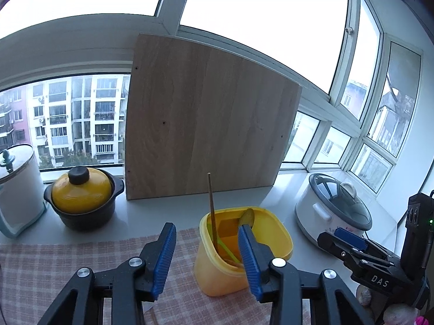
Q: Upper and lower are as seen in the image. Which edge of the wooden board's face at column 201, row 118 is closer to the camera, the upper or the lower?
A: The upper edge
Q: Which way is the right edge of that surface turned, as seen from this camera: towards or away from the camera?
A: Away from the camera
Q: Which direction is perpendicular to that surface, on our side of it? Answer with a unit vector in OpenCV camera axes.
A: [0.48, 0.40, -0.78]
